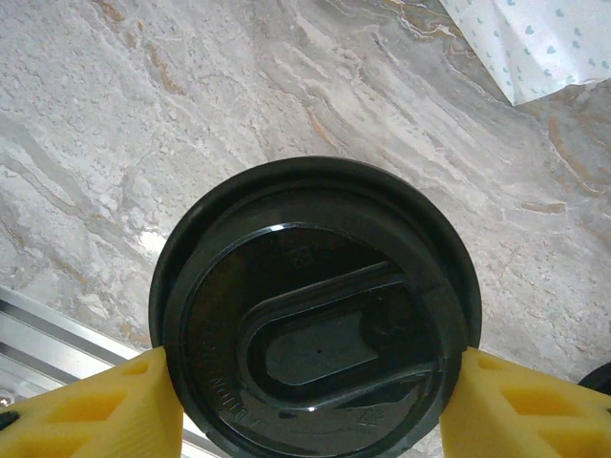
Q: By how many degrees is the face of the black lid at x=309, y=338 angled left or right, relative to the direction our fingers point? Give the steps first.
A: Normal (right, down, forward): x=-0.11, y=0.19, z=-0.98
Fingers: x=0.00, y=-0.43, z=0.91
Result: left by 6 degrees
